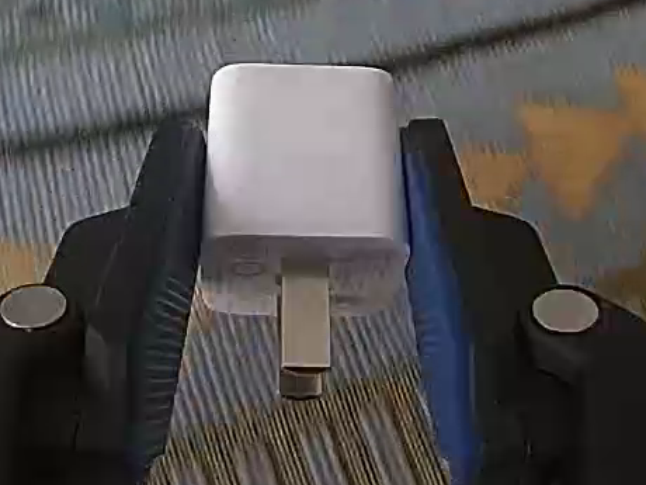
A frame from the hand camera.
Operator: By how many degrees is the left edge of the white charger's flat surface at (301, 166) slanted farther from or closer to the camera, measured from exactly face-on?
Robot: 0°
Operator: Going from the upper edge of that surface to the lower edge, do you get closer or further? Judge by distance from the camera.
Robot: Closer
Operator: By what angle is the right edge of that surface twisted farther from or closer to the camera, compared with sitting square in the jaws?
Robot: Closer to the camera by 1°
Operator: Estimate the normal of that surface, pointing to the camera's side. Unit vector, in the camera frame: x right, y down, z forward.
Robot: (0.02, -0.41, -0.91)
